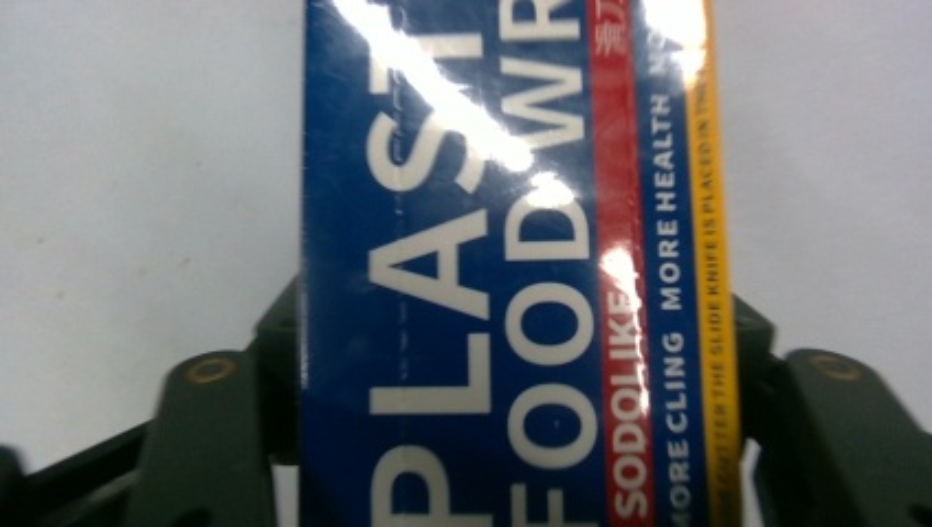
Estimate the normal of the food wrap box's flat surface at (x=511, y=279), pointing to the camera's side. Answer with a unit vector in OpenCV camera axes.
x=0.00, y=-0.06, z=-1.00
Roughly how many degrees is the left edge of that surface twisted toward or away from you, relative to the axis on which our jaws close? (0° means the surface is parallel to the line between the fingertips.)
Away by 1 deg
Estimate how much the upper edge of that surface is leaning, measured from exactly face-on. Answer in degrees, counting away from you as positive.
1
